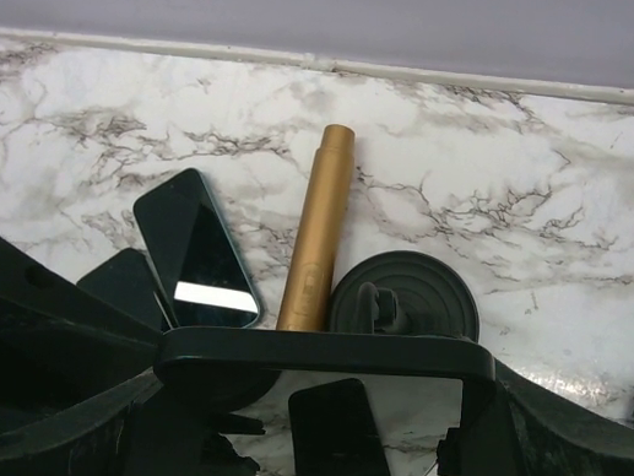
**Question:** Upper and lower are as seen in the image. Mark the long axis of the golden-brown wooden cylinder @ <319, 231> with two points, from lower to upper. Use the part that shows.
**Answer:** <297, 334> and <342, 125>

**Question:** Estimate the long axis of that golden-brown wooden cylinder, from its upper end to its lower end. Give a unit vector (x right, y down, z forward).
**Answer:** x=-0.21, y=0.95, z=-0.22

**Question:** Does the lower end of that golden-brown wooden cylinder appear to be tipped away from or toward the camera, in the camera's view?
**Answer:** toward the camera

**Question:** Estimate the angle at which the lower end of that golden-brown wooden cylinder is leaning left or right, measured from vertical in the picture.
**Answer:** left by 12 degrees

